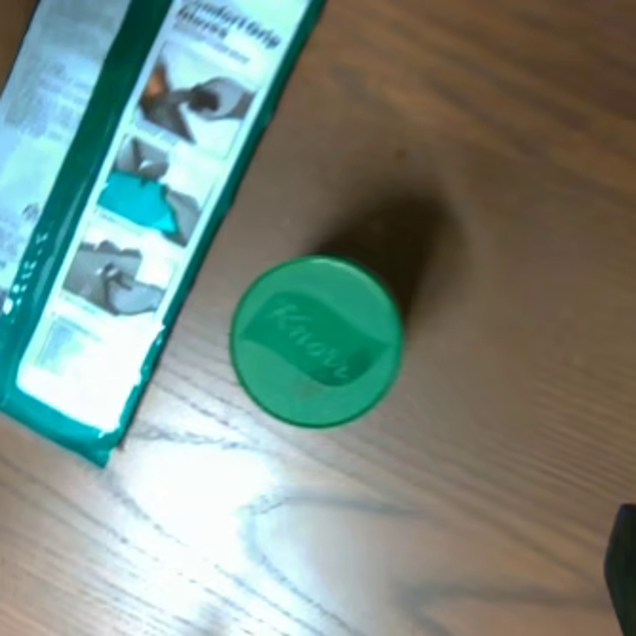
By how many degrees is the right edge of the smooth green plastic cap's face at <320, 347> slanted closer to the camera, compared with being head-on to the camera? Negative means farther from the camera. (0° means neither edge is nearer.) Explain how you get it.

Normal (right, down, forward): (-0.12, 0.13, -0.99)
Result: 7

